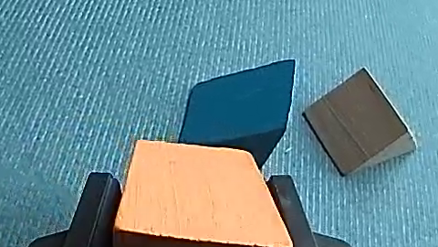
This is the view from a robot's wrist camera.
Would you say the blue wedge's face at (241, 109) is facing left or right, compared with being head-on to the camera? left
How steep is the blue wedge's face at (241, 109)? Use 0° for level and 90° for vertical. 45°
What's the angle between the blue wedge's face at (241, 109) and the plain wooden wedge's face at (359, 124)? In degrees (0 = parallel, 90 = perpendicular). 29°
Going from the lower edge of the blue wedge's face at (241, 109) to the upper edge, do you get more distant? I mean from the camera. yes
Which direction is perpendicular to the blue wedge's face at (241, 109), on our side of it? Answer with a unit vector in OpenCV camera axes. [-0.49, -0.61, -0.62]
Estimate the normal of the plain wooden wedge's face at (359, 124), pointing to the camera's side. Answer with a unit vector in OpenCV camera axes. [-0.43, -0.20, -0.88]
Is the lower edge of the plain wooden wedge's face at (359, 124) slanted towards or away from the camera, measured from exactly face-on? towards
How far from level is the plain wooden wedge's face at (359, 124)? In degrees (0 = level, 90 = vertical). 47°
